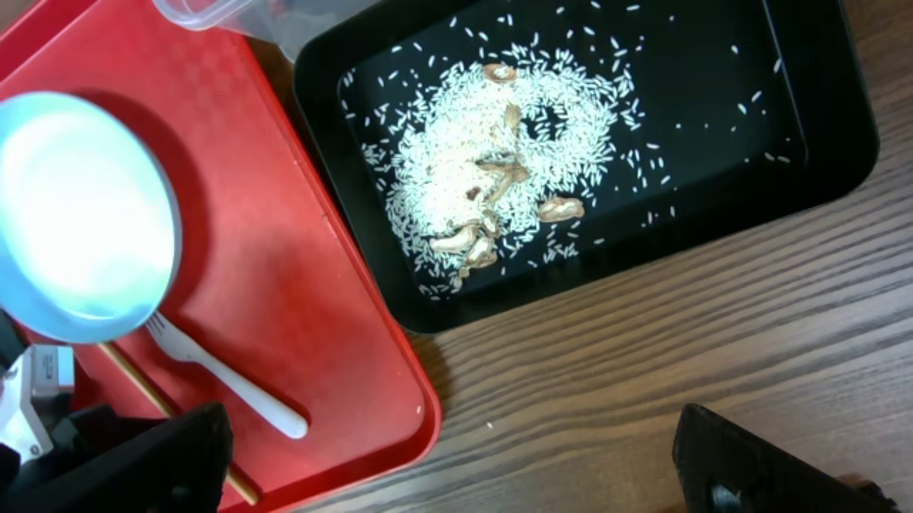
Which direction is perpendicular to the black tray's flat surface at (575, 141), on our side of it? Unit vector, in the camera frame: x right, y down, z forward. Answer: x=-0.17, y=0.20, z=-0.97
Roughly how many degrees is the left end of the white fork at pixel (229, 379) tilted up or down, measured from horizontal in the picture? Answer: 35 deg up
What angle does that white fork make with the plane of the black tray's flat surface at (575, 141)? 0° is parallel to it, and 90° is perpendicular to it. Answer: 1 deg
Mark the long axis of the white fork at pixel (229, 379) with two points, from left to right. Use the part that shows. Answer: (147, 321) and (306, 433)
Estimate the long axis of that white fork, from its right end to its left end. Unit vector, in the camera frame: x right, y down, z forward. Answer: x=-0.84, y=-0.55, z=0.05
